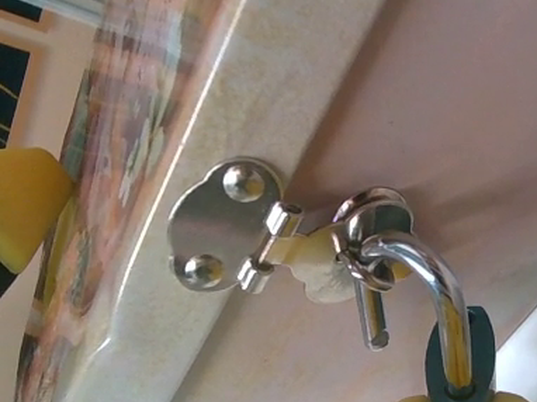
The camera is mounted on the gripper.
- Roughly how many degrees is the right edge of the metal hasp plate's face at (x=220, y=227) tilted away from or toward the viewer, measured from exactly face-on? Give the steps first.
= Normal (right, down, forward): [0.16, 0.50, -0.85]
Result: 7° away from the viewer
